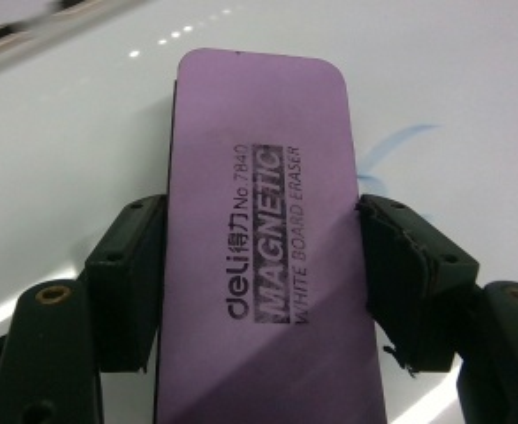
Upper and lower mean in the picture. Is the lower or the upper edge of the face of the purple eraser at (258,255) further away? the upper edge
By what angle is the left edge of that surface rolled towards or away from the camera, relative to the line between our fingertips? towards the camera by 6°
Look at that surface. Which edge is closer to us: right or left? the left edge
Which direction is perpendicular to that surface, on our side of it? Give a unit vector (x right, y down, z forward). [0.19, -0.34, -0.92]
